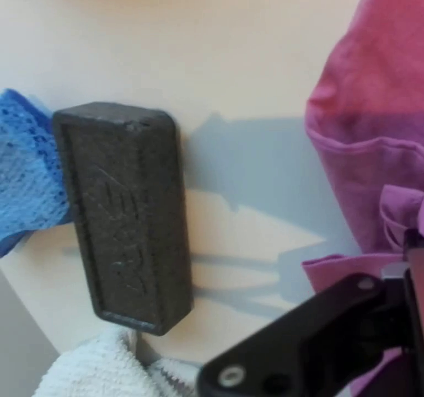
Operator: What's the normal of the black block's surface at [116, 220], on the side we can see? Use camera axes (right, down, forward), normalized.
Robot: [-0.54, 0.38, -0.75]
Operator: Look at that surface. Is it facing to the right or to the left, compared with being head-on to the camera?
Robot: Left
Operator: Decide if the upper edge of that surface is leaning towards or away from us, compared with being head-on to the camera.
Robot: Towards
